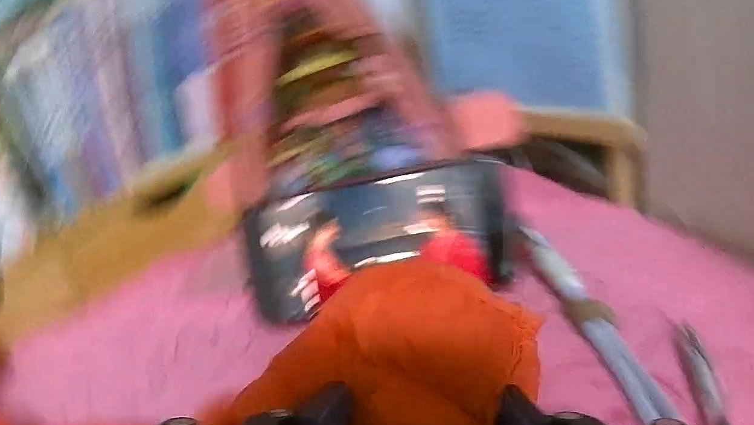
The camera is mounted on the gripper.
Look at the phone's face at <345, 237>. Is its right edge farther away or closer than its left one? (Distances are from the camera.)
closer

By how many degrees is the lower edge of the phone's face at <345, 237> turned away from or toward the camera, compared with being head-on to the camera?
toward the camera by 1°

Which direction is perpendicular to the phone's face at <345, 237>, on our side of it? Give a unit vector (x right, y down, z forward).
x=-0.18, y=-0.08, z=-0.98

